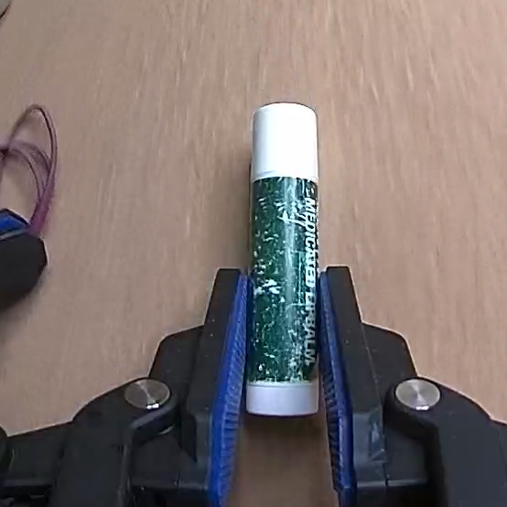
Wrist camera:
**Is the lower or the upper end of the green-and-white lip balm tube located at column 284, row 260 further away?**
upper

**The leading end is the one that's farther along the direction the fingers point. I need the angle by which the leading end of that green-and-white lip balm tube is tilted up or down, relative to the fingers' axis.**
52° up

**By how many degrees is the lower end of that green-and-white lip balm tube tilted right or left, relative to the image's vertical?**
0°

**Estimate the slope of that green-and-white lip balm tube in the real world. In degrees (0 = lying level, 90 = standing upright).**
2°

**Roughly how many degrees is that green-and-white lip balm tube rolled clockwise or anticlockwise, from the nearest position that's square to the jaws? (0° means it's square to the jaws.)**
0°

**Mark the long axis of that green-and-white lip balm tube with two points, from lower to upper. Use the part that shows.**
column 283, row 417 and column 284, row 102

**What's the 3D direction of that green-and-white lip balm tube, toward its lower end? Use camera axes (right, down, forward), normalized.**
[-0.02, 0.98, -0.20]

